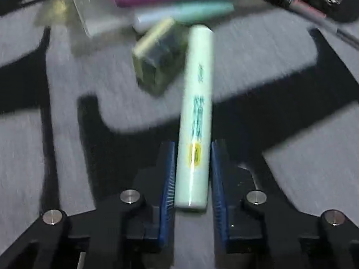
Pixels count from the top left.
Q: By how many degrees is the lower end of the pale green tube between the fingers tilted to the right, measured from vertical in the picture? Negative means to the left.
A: -3
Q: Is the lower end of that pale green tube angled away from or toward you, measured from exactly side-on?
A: Toward me
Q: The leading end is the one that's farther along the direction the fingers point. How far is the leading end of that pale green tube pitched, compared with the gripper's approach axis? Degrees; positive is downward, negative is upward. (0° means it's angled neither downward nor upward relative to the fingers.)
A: -42
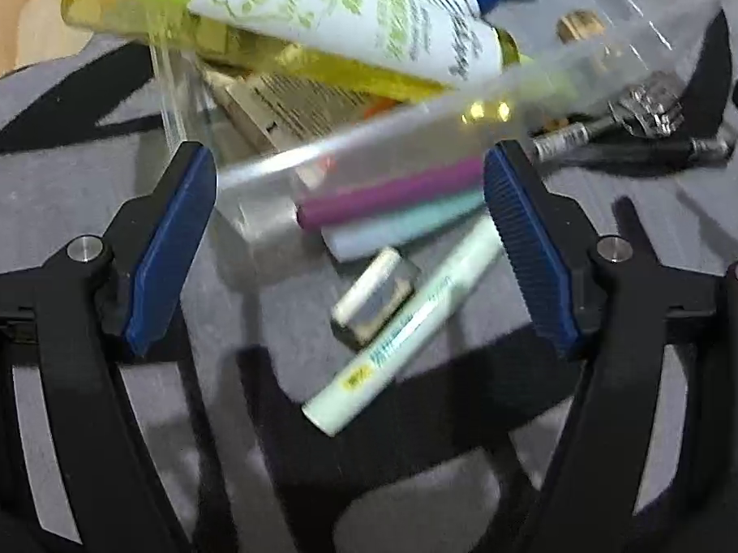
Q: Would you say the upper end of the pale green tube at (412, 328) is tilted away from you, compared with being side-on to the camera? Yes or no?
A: Yes
